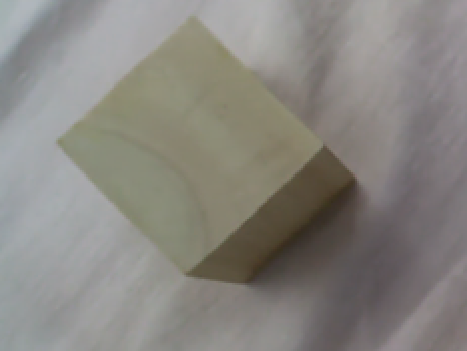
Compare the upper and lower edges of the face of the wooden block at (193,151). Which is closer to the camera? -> the lower edge
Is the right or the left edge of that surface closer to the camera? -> the right edge
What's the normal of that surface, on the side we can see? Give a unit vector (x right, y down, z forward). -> [-0.27, -0.13, -0.95]
